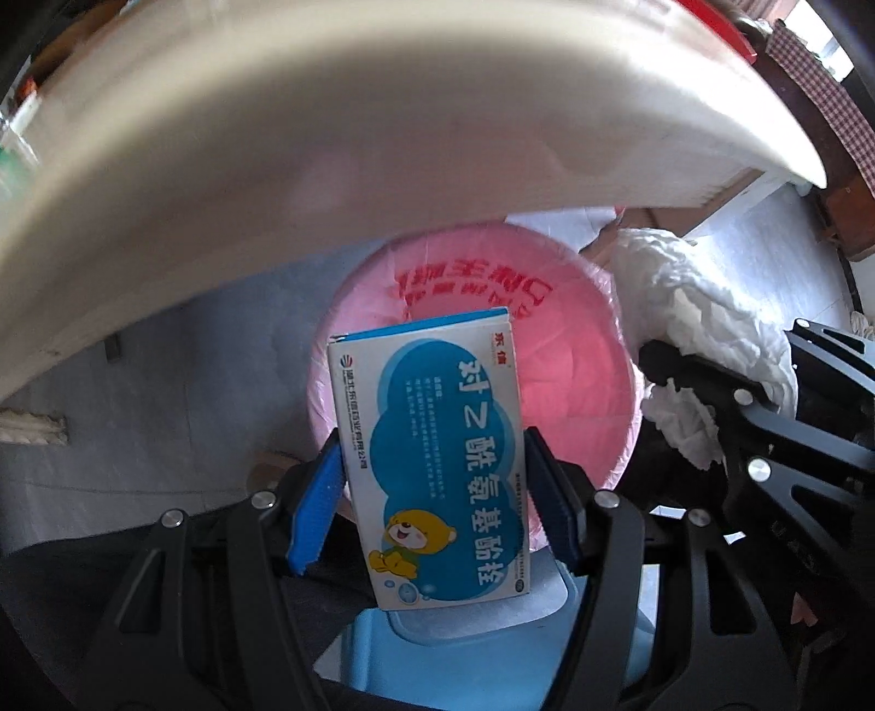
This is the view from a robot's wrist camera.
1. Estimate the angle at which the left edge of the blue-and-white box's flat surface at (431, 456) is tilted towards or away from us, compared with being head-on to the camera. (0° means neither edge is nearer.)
Away from us by 1 degree
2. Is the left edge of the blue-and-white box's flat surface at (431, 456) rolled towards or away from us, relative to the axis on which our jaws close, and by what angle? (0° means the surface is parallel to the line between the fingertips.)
Away from us by 1 degree
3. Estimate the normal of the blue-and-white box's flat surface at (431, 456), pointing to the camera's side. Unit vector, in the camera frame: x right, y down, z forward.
x=-0.01, y=-0.04, z=-1.00
